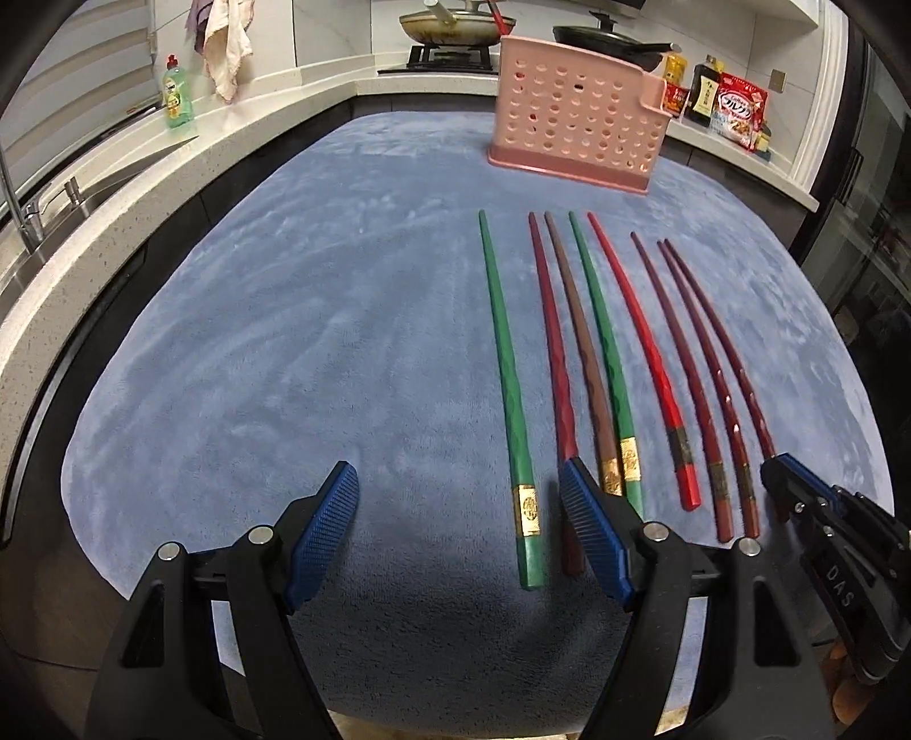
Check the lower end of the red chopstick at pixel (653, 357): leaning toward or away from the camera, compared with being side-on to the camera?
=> Toward the camera
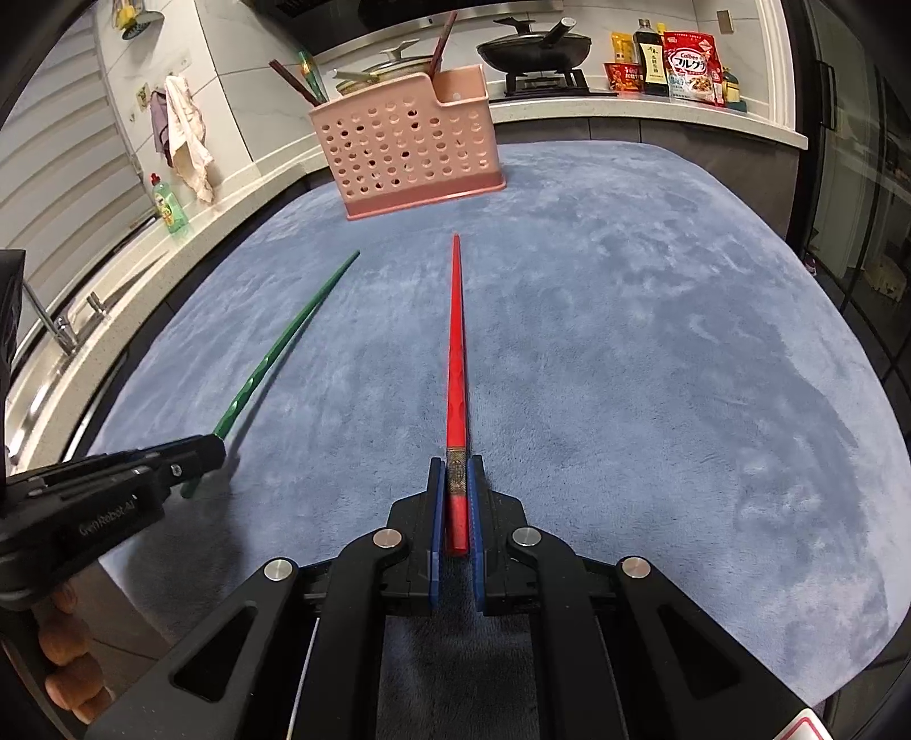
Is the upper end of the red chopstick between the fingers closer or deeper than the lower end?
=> Deeper
